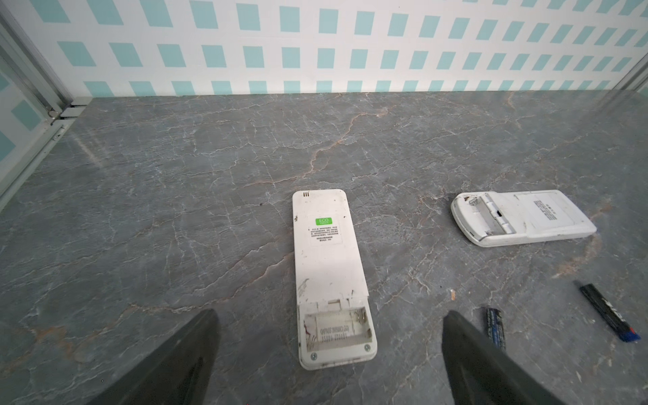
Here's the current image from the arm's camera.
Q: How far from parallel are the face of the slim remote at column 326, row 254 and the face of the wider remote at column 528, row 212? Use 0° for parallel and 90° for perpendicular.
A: 1°
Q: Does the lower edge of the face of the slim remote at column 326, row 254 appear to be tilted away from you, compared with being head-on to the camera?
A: no
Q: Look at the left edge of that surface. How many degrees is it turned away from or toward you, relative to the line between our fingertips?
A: 6° toward me
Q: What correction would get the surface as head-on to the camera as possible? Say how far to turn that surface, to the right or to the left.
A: turn it 7° to the left
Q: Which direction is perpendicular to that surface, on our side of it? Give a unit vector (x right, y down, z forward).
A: [0.10, -0.61, -0.78]
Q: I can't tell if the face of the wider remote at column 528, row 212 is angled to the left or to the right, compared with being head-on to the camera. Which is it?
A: to the right
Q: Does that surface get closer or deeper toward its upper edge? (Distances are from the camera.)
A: deeper
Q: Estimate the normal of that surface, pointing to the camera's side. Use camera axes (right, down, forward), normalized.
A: [0.08, -0.62, -0.78]
